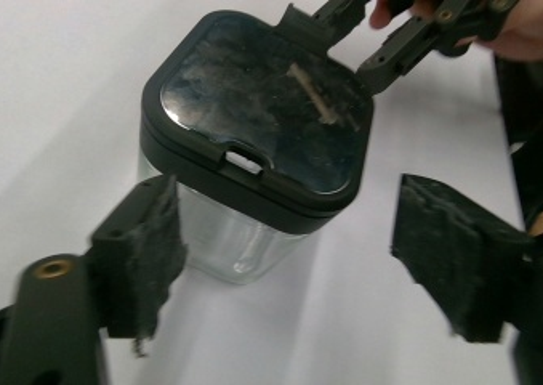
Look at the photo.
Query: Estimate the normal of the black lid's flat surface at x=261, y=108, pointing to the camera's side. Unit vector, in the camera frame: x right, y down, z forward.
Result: x=0.33, y=-0.47, z=-0.82
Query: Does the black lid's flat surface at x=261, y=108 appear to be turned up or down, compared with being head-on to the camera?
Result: Up
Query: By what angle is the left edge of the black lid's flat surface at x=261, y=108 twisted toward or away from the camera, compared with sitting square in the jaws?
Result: 17° toward
